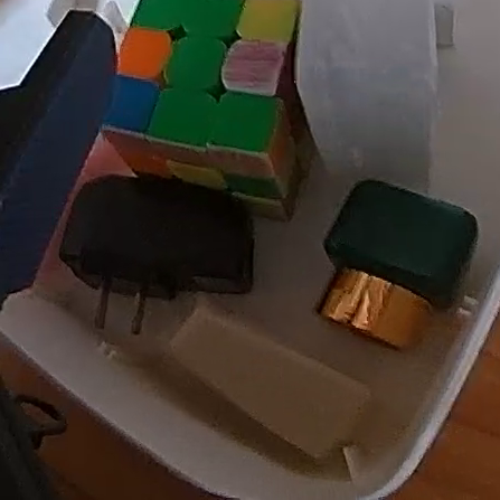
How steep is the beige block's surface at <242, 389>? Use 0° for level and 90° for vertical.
7°
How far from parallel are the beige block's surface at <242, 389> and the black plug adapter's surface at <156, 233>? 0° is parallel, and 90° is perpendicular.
9°
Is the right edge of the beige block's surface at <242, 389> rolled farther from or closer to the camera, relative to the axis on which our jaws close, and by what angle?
6° closer to the camera
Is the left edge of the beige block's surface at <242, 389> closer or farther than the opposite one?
farther
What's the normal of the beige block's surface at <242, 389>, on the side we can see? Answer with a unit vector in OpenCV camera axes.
(-0.20, -0.14, -0.97)
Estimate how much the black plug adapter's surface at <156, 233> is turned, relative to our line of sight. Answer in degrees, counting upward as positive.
20
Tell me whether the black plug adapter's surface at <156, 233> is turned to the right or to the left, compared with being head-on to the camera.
to the left
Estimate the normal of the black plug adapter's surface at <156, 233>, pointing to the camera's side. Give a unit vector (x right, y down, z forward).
(-0.15, -0.29, -0.94)
